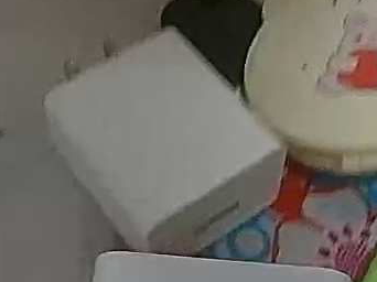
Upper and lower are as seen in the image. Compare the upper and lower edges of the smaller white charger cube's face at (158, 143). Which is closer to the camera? Lower.
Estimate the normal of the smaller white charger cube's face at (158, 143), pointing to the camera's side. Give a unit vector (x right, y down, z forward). (-0.02, -0.56, -0.83)
